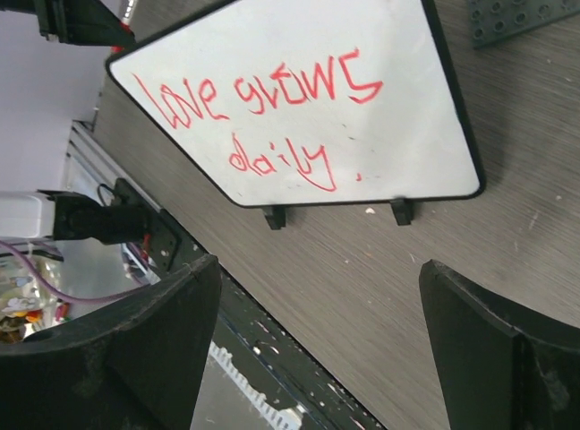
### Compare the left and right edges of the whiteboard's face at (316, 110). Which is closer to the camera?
The right edge

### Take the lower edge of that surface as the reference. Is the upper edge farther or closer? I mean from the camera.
Closer

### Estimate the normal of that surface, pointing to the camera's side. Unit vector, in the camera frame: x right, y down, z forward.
x=-0.39, y=0.78, z=-0.48

